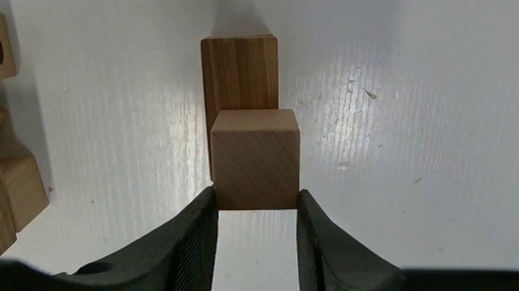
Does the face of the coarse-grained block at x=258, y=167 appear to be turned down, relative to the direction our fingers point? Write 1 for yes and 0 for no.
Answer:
0
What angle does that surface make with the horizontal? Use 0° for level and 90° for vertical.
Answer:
3 degrees.
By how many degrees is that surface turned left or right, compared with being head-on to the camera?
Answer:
2 degrees right.
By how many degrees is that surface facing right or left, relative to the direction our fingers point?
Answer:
5 degrees right.
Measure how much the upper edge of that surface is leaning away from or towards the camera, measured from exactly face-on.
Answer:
19 degrees towards.
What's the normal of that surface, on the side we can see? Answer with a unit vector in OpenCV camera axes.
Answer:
[0.03, 0.26, -0.96]
